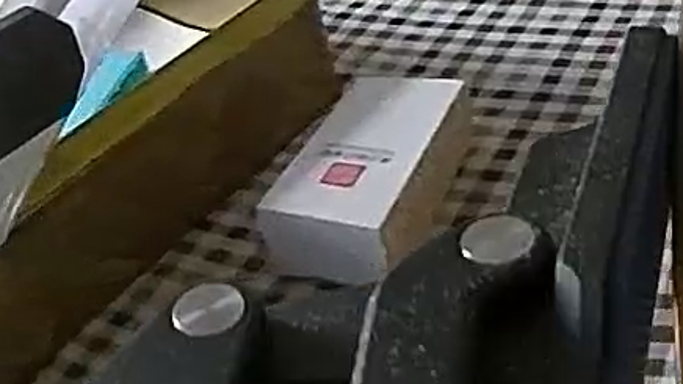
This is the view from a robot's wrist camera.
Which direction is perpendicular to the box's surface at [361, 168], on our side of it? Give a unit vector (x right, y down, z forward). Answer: x=-0.23, y=-0.78, z=-0.58
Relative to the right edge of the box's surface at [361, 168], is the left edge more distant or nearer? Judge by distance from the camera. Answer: more distant
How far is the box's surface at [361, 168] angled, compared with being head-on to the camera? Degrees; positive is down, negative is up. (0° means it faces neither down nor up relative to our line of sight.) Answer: -54
